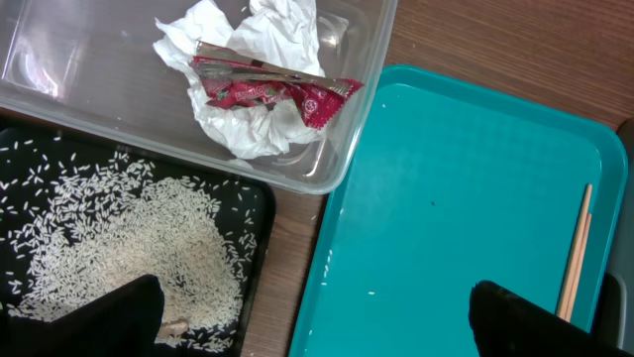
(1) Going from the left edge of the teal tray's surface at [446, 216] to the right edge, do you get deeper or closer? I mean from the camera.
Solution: deeper
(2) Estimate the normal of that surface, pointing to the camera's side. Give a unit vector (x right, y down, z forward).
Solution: [0.10, 0.00, -1.00]
